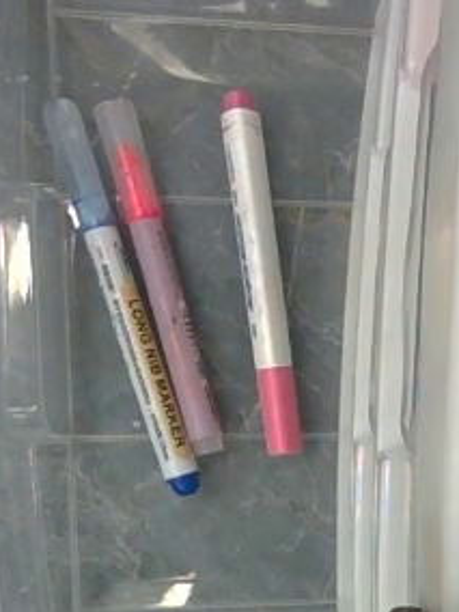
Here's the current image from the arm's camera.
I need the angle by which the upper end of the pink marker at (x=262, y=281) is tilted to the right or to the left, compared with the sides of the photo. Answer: To the left by 8 degrees.
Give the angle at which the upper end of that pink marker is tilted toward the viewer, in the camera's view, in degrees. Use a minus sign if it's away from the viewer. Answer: -8
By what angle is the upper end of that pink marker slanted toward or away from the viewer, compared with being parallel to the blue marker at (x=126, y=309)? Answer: Away from the viewer by 3 degrees.
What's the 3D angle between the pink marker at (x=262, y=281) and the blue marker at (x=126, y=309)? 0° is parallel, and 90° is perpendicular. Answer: 10 degrees.
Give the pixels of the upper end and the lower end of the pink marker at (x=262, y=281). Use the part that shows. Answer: (x=236, y=91) and (x=285, y=454)
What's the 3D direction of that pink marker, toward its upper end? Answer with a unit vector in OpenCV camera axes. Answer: (-0.11, -0.99, 0.12)
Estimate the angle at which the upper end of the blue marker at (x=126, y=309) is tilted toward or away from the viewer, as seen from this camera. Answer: Away from the viewer by 6 degrees.
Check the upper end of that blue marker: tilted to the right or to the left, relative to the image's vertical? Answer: To the left.
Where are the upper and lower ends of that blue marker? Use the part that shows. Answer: (x=56, y=101) and (x=189, y=494)
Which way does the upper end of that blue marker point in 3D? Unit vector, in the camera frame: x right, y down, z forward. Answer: (-0.28, -0.96, 0.08)
